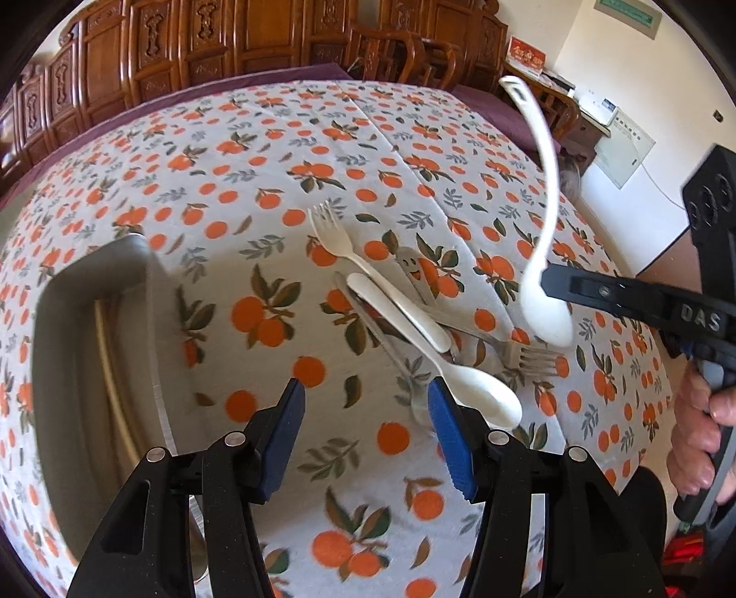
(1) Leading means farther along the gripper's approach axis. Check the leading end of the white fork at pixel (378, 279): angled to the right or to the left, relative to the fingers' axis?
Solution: Left.
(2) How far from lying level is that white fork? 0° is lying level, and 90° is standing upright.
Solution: 6 deg.
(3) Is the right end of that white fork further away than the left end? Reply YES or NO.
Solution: NO
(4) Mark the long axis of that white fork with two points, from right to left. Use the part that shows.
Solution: (449, 349) and (306, 211)
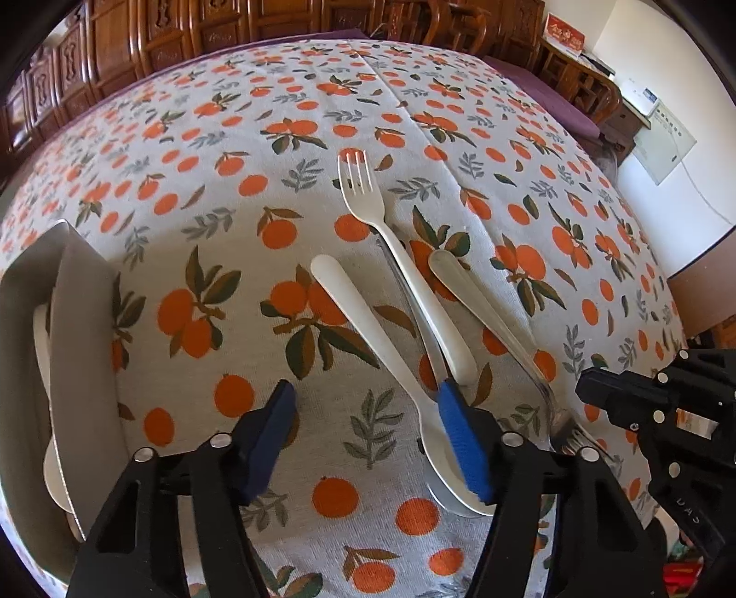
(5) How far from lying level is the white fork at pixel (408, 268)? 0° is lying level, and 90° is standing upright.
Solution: 2 deg.
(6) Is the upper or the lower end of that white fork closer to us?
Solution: Lower.
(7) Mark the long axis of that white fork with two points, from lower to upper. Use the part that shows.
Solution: (473, 383) and (335, 158)
